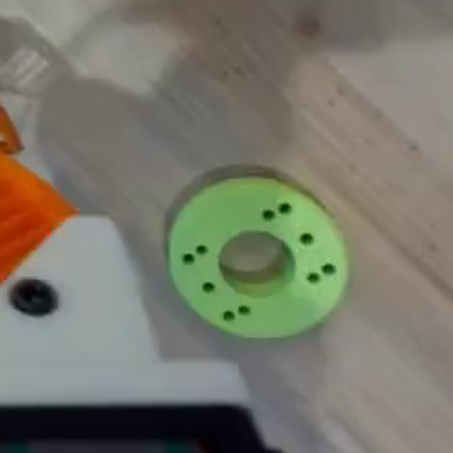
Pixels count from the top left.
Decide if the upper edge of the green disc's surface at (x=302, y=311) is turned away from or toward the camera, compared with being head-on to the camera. Toward
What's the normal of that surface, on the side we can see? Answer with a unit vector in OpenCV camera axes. (0.07, 0.30, -0.95)
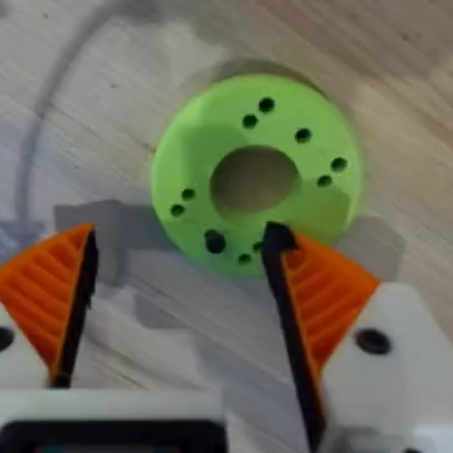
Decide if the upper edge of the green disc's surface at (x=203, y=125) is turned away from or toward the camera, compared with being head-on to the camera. Toward
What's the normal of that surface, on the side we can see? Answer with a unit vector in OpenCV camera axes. (0.01, 0.42, -0.91)
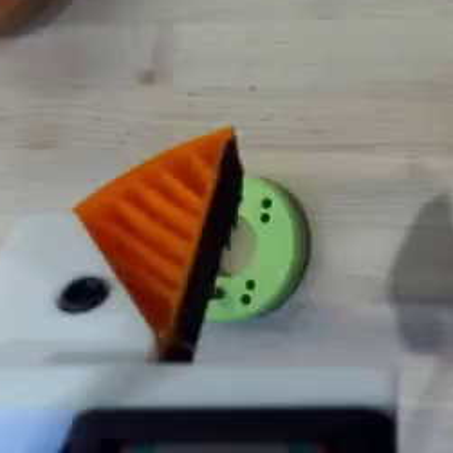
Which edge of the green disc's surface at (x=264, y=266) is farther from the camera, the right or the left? Left
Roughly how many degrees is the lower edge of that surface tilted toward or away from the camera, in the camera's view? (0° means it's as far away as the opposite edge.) 2 degrees toward
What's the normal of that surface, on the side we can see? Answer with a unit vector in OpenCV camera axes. (-0.43, -0.09, -0.90)
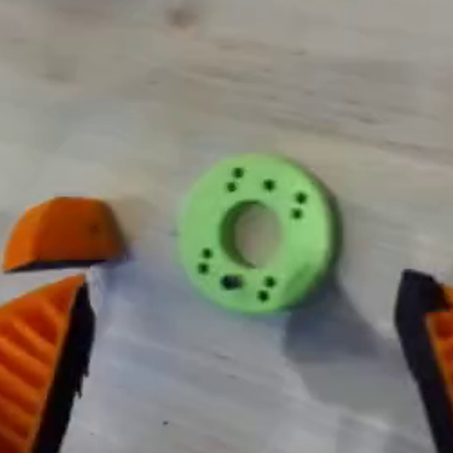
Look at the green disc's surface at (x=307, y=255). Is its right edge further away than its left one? No
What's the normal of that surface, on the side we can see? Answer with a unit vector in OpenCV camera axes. (-0.36, -0.03, -0.93)
